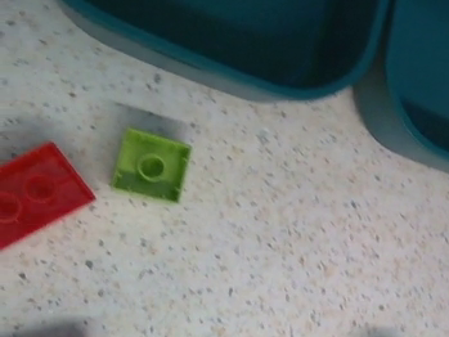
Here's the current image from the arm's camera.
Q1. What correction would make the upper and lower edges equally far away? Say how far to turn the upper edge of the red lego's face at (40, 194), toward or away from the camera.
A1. turn it 2° toward the camera

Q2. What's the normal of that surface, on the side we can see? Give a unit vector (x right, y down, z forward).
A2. (0.27, -0.08, -0.96)

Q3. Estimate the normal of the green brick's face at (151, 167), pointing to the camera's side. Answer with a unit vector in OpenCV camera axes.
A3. (0.16, -0.11, -0.98)

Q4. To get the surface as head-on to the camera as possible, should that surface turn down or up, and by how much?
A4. turn it 6° down

